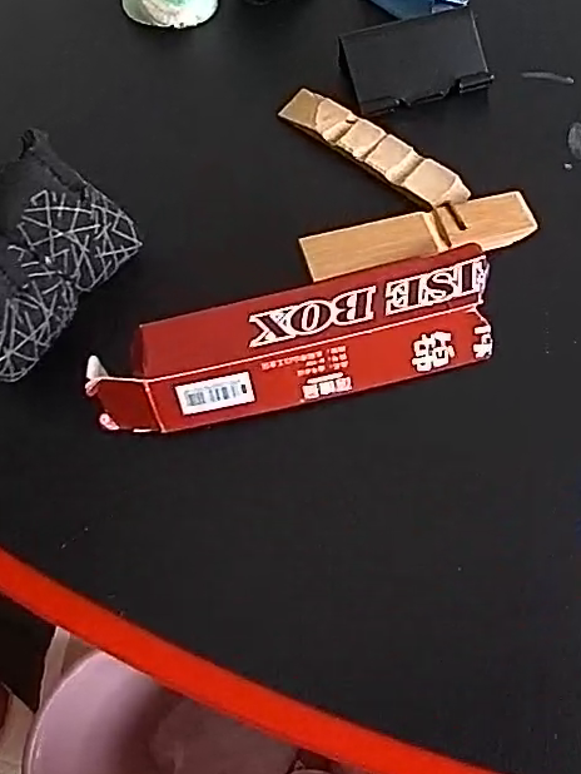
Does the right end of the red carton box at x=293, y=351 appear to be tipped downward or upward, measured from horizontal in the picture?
up
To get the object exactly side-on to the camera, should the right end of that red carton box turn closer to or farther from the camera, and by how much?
turn it closer to the camera by 1°
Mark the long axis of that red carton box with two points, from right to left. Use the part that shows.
x=497, y=299 and x=88, y=398
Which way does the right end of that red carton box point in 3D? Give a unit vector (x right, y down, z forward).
(0.97, -0.23, 0.01)
